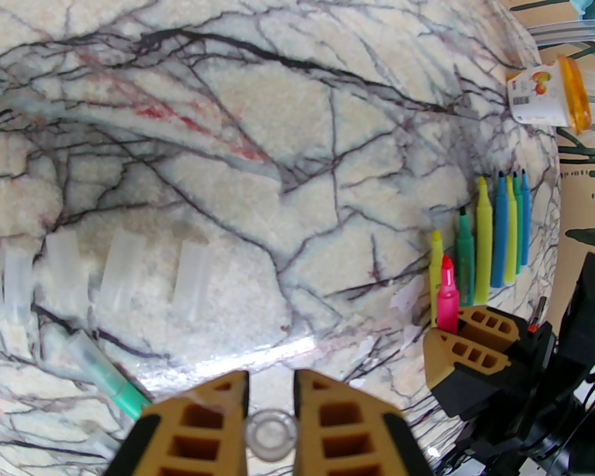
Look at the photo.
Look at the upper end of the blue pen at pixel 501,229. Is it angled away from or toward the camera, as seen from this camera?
Toward
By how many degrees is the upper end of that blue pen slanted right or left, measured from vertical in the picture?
Right by 2 degrees
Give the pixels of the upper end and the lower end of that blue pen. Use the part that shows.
500,171 and 495,287
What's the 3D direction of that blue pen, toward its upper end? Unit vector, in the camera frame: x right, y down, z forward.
[-0.05, -0.99, -0.16]
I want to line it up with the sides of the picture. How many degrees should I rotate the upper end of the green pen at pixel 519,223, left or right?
Turn it right by 1 degree
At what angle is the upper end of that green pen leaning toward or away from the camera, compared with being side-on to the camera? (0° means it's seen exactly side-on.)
Toward by 12 degrees
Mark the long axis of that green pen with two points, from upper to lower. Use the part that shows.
516,172 and 518,274
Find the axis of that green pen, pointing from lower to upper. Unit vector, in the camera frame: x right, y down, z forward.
[-0.15, -0.97, -0.17]
